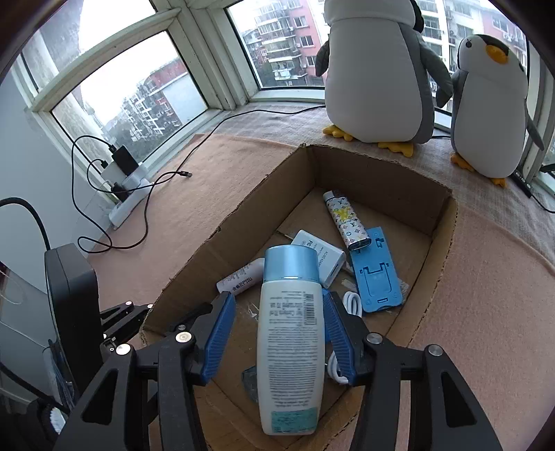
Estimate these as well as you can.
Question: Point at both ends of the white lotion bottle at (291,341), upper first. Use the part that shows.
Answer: (293,244) and (288,436)

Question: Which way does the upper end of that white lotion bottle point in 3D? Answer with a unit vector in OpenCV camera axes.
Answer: x=0.04, y=-0.86, z=0.51

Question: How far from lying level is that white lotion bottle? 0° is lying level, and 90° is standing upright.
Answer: 5°

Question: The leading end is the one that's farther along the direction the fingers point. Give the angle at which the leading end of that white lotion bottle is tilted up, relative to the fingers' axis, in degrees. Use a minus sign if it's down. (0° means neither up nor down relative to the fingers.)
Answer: 49

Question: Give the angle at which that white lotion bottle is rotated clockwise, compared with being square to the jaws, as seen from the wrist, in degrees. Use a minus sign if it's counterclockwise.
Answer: 3

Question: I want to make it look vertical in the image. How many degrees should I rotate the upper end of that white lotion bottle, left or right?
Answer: turn it left by 2°

